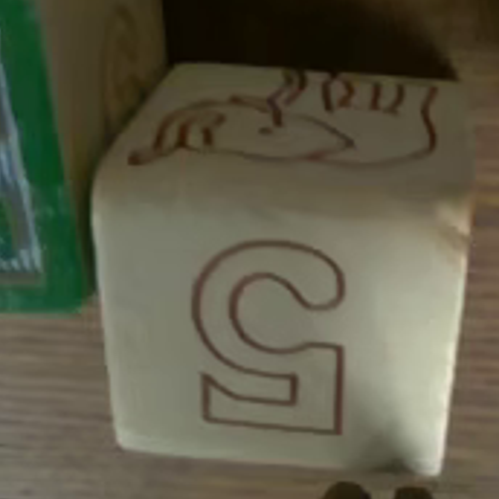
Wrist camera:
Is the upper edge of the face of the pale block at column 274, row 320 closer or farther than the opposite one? Closer
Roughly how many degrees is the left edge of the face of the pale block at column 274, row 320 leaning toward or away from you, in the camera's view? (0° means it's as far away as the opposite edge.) 11° away from me
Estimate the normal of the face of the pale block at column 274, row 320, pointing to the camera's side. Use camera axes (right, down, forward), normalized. (-0.19, 0.44, -0.88)
